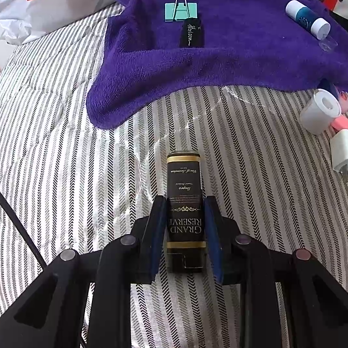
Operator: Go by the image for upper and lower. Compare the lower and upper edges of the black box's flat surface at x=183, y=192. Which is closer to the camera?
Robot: the lower edge
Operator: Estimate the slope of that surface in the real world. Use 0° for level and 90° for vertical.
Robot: 4°
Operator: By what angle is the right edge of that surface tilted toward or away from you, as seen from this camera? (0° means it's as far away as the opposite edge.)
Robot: toward me by 3°
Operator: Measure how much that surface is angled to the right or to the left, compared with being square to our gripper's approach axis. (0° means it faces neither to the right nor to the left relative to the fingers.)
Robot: to the left by 5°
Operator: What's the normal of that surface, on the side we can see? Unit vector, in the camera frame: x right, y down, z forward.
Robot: [-0.09, -0.37, -0.92]
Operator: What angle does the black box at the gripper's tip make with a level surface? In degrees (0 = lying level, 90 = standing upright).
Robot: 0°
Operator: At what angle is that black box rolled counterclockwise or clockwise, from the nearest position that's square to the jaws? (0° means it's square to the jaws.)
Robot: counterclockwise by 3°
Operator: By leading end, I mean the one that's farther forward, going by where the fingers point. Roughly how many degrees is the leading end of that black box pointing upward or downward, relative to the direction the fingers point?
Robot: upward by 49°
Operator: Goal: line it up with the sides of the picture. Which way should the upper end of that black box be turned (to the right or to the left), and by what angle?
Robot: turn it to the right by 2°
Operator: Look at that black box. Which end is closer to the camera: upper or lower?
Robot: the lower end
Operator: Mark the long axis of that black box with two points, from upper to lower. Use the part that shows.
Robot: x=182, y=152 and x=186, y=272
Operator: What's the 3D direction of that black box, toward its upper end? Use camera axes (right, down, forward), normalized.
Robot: [-0.01, -0.94, 0.33]
